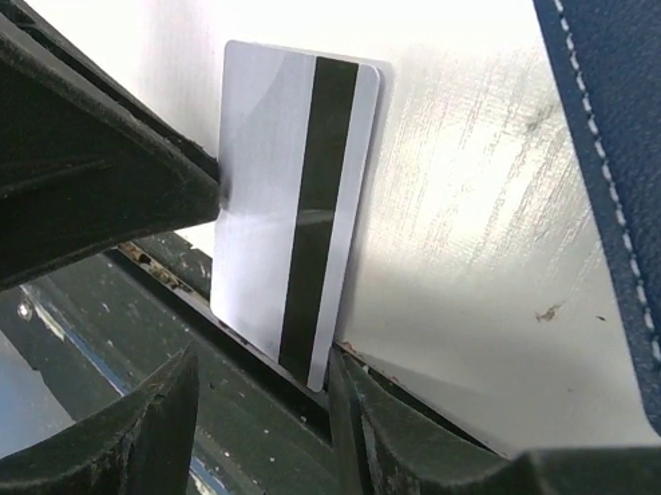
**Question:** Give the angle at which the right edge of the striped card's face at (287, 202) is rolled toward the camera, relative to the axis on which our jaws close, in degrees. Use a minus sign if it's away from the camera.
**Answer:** 45

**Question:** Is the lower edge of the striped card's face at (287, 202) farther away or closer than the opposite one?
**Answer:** Farther away.

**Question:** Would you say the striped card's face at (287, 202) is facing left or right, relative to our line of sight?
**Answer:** Left.

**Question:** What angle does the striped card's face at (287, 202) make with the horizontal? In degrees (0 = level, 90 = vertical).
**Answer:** 1 degree.

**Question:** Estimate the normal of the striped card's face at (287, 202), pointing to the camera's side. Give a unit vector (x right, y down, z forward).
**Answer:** [-0.64, 0.19, -0.74]

